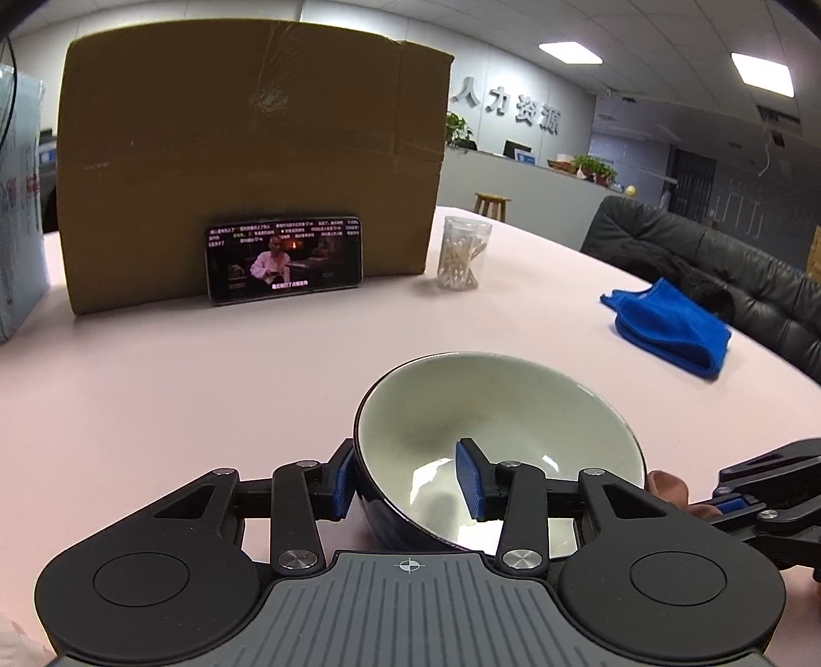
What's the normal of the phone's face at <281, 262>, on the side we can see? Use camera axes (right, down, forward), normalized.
(0.56, 0.21, -0.80)
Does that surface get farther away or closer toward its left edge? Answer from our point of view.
closer
